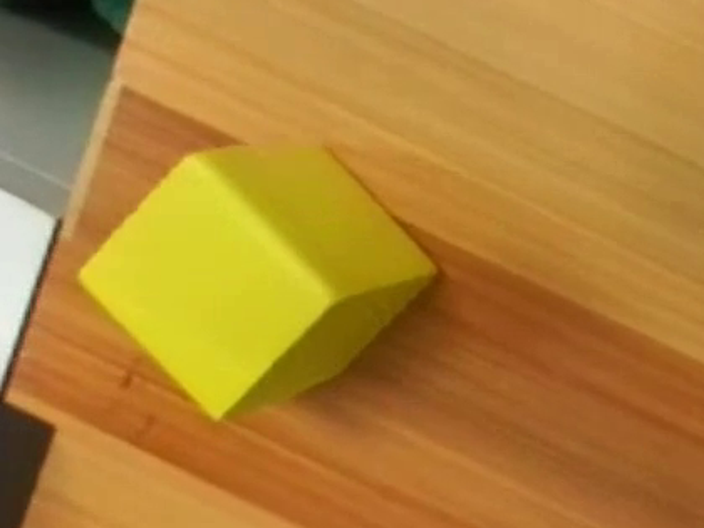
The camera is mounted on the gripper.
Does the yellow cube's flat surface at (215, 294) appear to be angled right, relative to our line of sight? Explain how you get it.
Normal (right, down, forward): [-0.53, 0.12, -0.84]
Result: no
